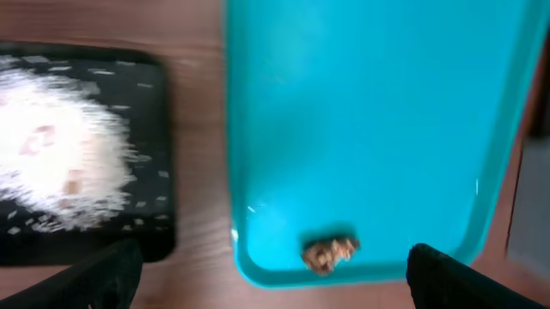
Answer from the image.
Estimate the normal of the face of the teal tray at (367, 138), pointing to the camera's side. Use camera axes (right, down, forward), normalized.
(0.13, 0.29, -0.95)
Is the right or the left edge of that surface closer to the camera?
The left edge.
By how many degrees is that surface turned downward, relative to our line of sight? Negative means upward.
16
